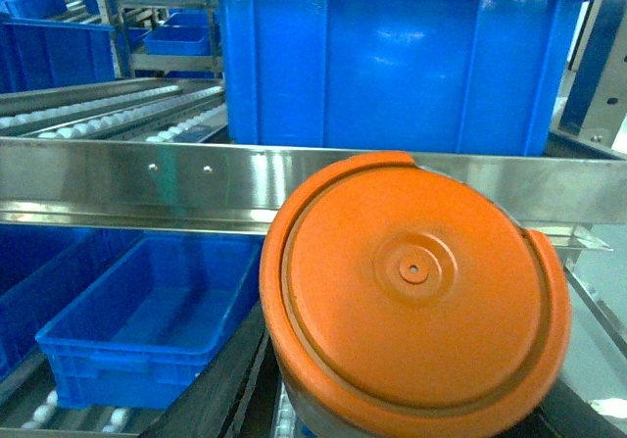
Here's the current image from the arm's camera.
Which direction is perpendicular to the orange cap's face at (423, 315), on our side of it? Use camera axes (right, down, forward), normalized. (-0.02, -0.19, -0.98)
